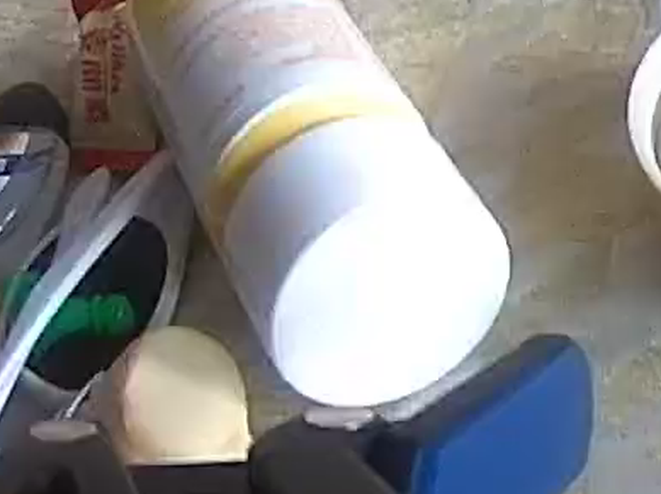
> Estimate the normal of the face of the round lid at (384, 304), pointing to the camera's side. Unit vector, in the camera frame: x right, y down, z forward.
x=0.32, y=0.60, z=-0.73
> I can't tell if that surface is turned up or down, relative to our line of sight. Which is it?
Down.
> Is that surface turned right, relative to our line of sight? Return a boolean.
True
